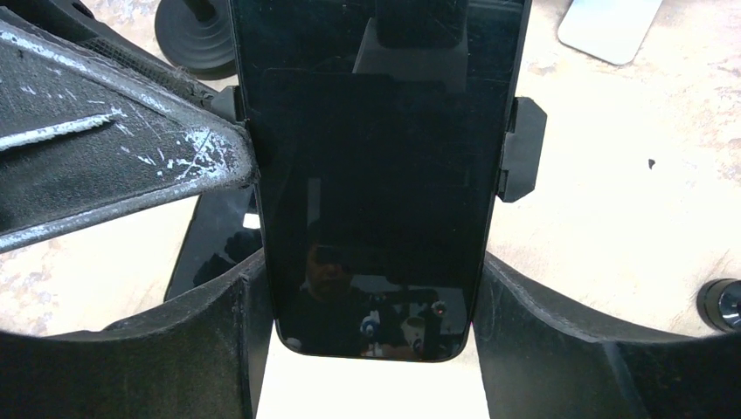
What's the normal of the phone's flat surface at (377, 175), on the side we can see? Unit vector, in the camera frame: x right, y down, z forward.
(-0.03, 0.40, -0.91)
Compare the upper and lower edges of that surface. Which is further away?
Lower
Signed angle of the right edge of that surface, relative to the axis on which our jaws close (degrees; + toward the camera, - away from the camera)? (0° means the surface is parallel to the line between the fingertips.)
1
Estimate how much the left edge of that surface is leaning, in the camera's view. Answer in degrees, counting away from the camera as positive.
1
